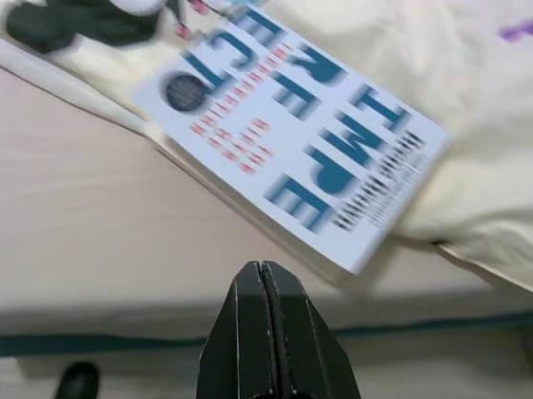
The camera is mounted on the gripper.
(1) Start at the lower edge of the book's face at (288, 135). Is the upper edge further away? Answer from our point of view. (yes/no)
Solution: yes
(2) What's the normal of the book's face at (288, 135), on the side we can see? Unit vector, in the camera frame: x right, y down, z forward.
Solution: (0.10, -0.37, -0.92)
